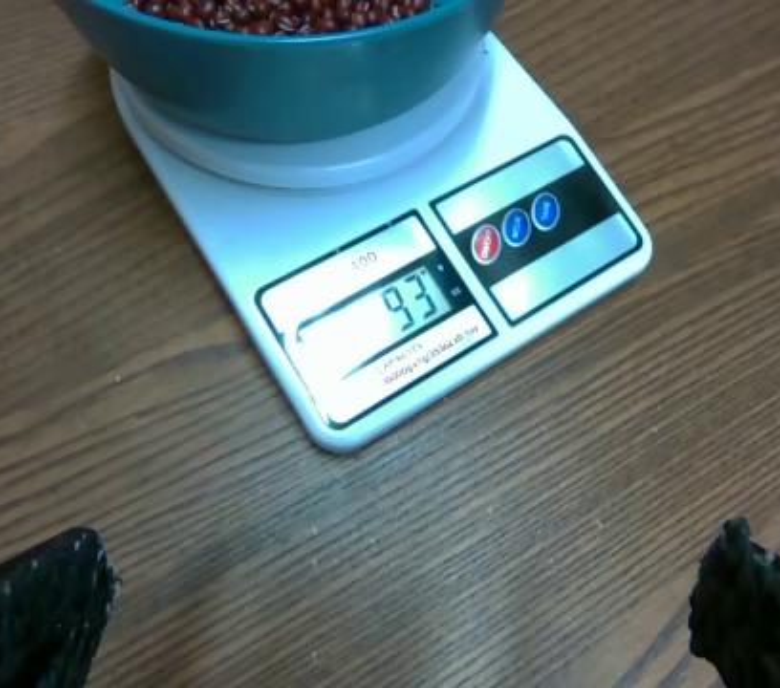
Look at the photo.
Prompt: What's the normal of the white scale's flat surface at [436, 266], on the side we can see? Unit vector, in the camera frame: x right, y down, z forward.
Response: [0.11, -0.27, -0.96]

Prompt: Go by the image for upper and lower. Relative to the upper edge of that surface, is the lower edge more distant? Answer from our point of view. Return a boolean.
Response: false

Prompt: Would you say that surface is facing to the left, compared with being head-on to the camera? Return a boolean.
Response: false

